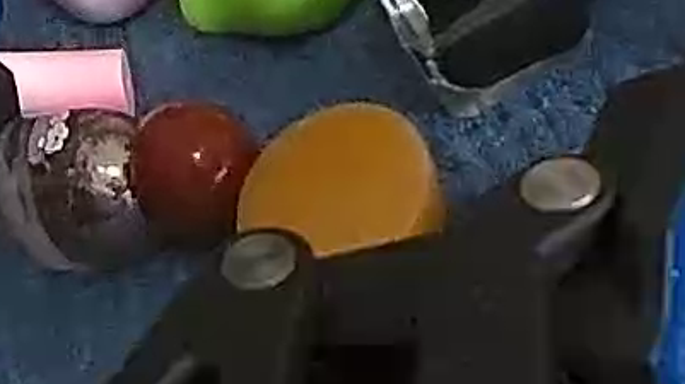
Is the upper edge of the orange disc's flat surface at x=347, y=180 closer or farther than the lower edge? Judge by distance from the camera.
farther
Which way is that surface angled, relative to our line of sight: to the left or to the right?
to the left
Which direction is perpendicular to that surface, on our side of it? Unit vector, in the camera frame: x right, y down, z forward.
x=-0.46, y=-0.57, z=-0.68
